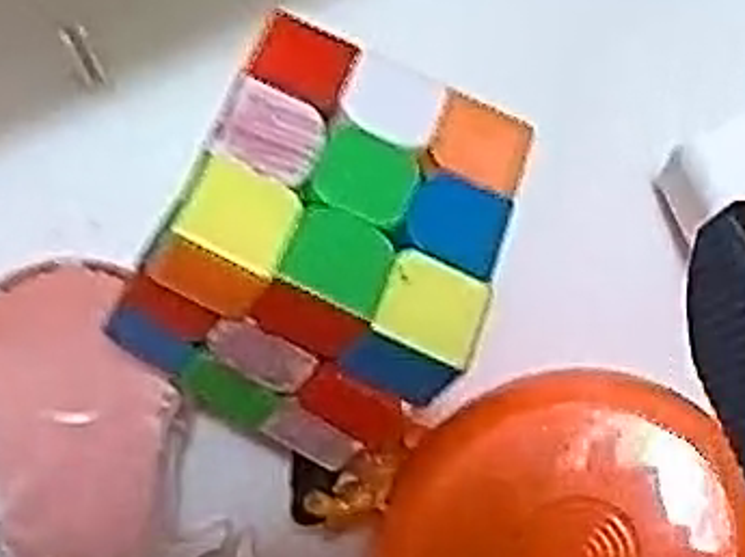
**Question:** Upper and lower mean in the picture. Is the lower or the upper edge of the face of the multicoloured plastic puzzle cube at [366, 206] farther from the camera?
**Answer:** The upper edge.

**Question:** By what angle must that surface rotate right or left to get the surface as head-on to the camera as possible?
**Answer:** Turn it left by 21 degrees.

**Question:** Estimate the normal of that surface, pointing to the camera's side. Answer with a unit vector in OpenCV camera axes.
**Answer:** (0.33, -0.42, -0.85)

